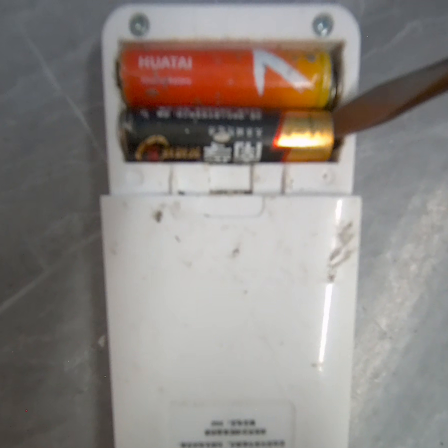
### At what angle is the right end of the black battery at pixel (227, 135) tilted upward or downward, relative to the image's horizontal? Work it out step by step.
Ends: right (334, 137); left (119, 134)
Result: 1 degree downward

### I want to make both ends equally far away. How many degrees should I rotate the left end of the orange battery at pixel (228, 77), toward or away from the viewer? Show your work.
Ends: left (118, 76); right (338, 79)
Axis, right to left (right, down, forward): x=-1.00, y=0.01, z=-0.02
Result: turn it 2 degrees away from the viewer

